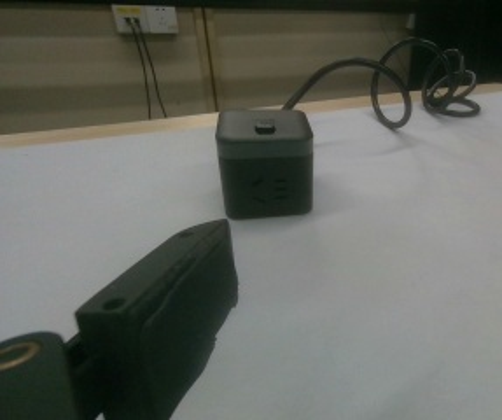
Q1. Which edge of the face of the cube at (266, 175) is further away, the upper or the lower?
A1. lower

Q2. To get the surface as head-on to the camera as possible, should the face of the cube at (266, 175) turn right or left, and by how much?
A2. turn it 1° left

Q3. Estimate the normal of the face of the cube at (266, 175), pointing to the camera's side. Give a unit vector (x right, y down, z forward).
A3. x=-0.01, y=0.52, z=-0.85

